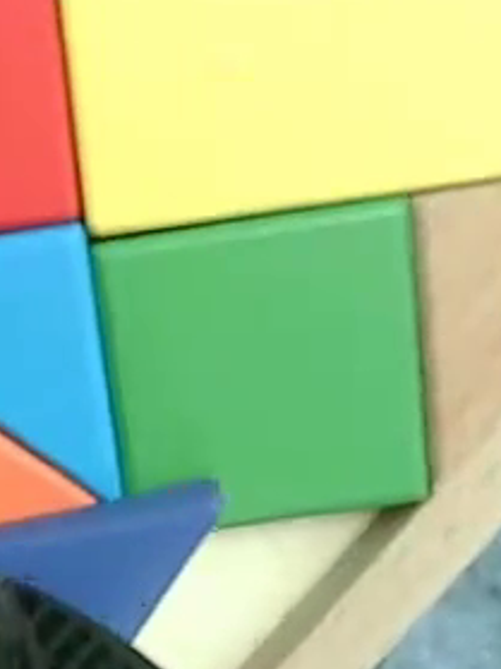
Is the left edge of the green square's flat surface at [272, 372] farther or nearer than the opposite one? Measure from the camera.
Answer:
Nearer.
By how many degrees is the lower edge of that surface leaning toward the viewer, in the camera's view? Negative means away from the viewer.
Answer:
-13
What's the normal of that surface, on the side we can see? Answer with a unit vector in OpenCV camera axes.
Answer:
[0.19, 0.18, -0.96]
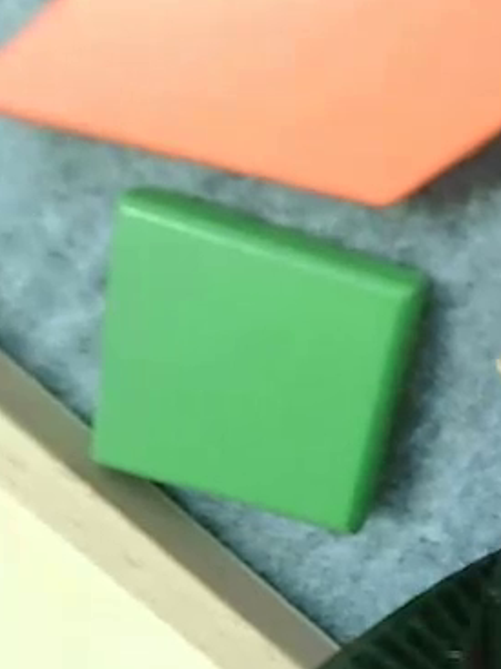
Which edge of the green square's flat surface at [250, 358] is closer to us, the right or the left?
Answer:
Right.
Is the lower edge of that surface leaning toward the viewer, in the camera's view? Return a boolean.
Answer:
False
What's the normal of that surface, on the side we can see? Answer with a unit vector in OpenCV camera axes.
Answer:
[-0.40, 0.30, -0.87]
